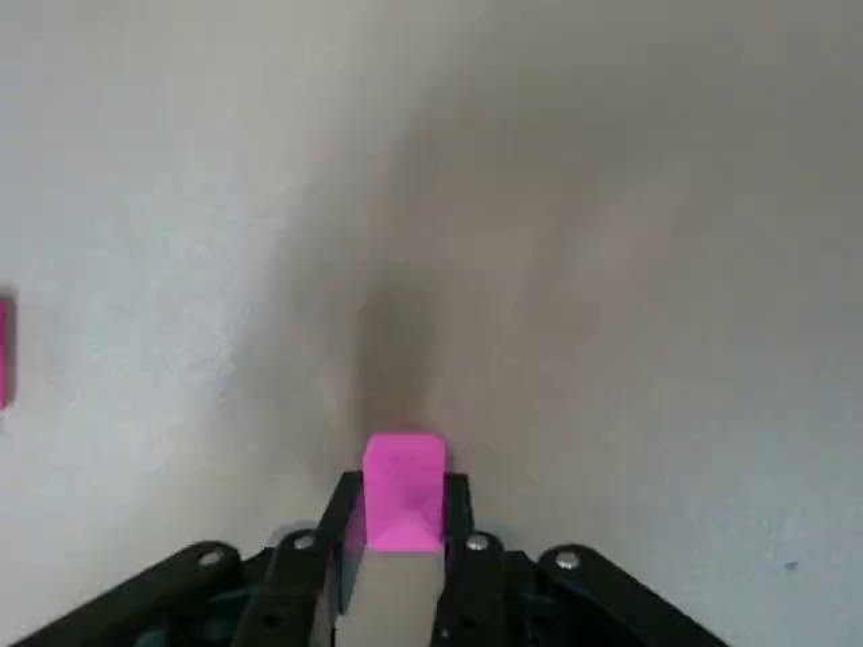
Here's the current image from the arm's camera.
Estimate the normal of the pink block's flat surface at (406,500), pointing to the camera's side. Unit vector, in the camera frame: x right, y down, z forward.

x=-0.01, y=0.06, z=-1.00

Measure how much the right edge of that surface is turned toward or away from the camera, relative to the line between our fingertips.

1° away from the camera

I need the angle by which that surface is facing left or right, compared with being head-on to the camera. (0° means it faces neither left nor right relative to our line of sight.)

3° left

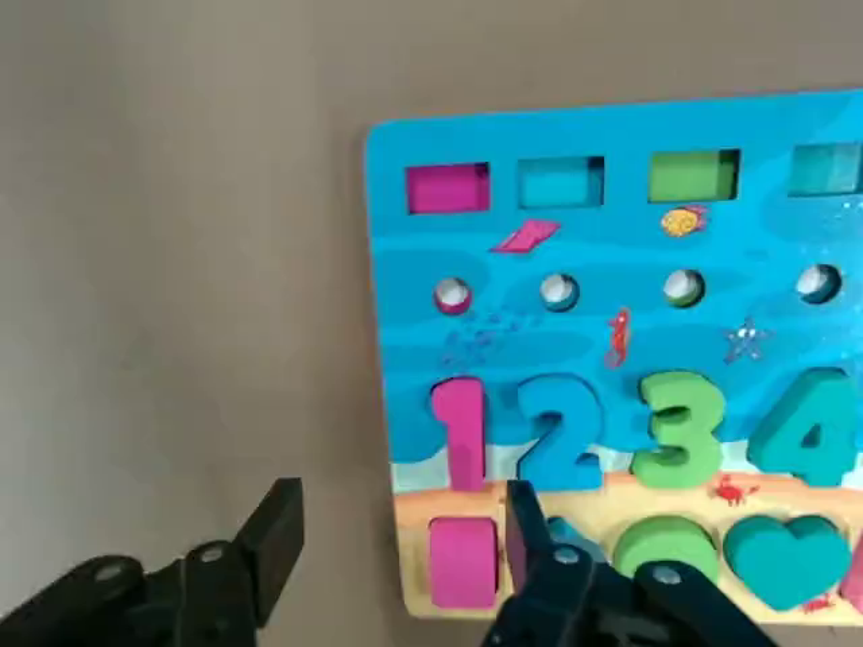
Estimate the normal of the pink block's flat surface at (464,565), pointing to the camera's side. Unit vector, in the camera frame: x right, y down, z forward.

x=-0.10, y=0.24, z=-0.97

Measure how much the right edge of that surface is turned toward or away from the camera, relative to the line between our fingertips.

4° toward the camera

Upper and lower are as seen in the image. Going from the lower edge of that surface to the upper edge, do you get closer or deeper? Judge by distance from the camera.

Closer

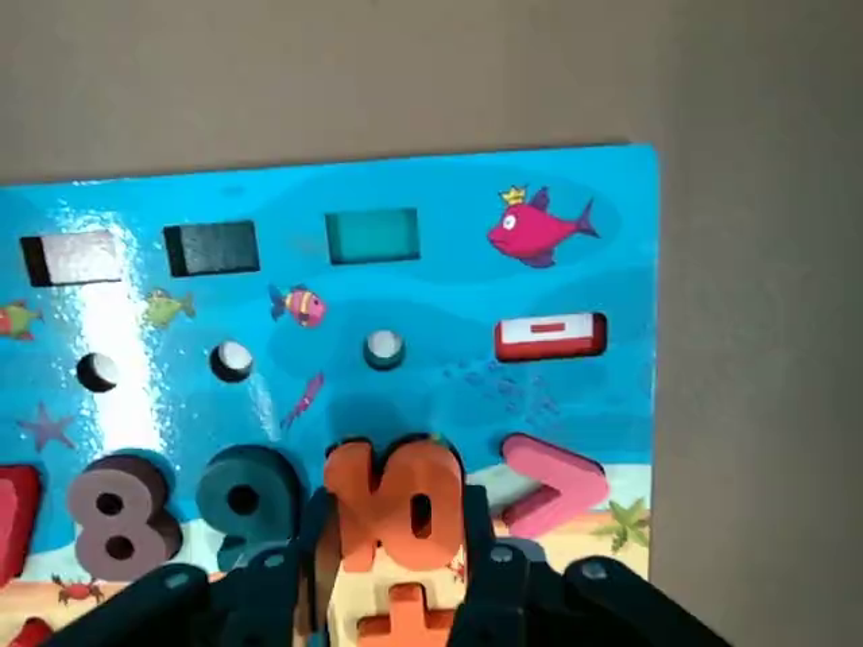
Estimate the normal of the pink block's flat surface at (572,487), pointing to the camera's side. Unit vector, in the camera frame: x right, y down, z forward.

x=0.00, y=0.29, z=-0.96

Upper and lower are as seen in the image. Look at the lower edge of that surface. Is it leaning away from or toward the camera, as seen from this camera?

Away from the camera

